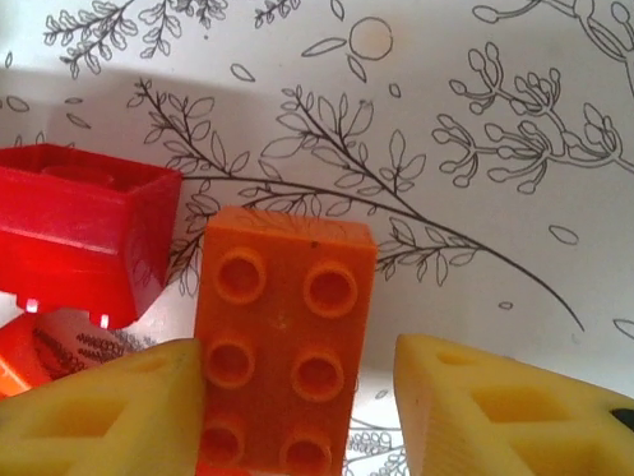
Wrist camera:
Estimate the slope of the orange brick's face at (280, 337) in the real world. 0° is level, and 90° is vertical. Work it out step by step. Normal (right, down, forward): [0.03, 0.26, -0.97]
Up: [0.00, 0.25, -0.97]
Result: 2°
